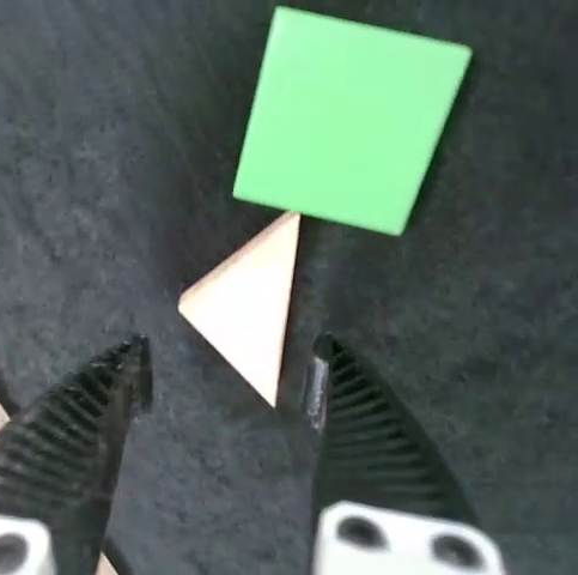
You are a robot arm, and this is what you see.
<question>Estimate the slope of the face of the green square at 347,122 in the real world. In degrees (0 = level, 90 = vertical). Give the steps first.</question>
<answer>Normal (right, down, forward): x=0.05, y=0.39, z=-0.92
Up: x=0.07, y=0.44, z=-0.89
Result: 4°.</answer>
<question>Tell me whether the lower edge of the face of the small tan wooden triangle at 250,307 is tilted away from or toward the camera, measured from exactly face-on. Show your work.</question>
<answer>Normal (right, down, forward): x=0.05, y=0.41, z=-0.91
Result: Away from the camera.</answer>
